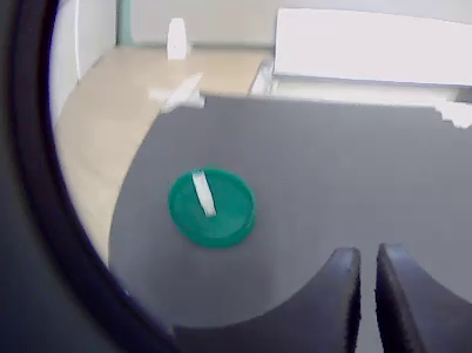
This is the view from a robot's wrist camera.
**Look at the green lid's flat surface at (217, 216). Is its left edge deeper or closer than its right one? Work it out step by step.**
Normal (right, down, forward): x=-0.14, y=-0.71, z=-0.69
Result: Deeper

